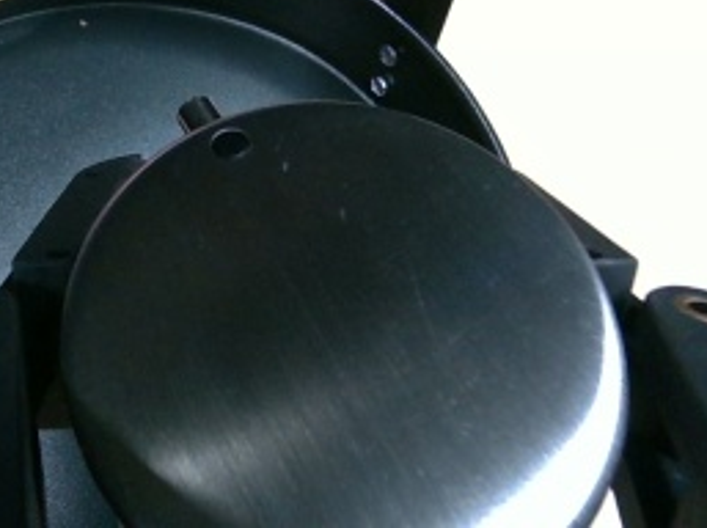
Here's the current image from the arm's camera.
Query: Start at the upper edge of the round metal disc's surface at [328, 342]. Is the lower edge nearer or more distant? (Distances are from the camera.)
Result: nearer
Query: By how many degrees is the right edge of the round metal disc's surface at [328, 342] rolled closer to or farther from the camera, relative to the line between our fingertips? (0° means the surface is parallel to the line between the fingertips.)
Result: 3° closer to the camera
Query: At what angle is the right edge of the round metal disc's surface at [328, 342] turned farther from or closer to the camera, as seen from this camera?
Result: 4° farther from the camera
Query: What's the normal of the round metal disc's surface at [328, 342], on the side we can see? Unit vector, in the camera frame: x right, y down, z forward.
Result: x=0.09, y=-0.51, z=-0.85
